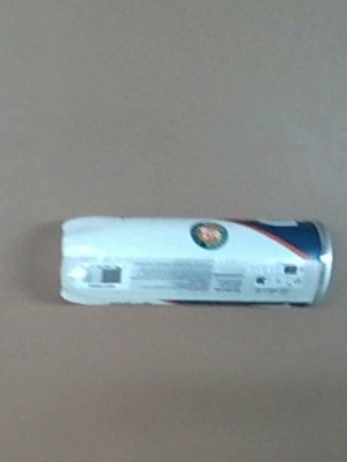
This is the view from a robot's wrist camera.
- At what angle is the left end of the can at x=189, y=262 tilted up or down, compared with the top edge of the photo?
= up by 2 deg
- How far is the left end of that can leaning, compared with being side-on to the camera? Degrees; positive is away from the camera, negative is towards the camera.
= -13
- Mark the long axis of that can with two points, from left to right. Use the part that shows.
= x=61, y=257 and x=331, y=267
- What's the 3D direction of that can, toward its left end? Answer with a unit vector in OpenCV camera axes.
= (-0.98, -0.05, -0.18)
